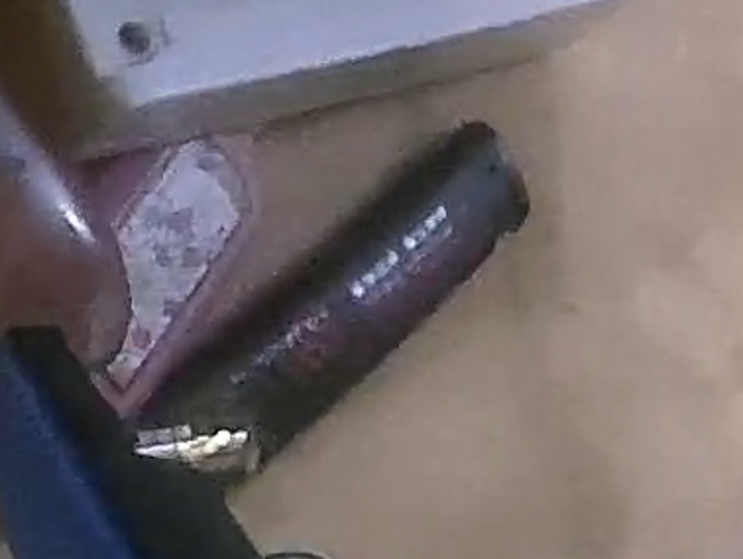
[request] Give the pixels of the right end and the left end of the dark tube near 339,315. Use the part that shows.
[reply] 506,144 and 160,474
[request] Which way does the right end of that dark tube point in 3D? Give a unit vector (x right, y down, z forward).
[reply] [0.60, -0.54, 0.59]
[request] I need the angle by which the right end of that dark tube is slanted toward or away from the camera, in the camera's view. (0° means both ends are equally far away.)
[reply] 36° away from the camera.
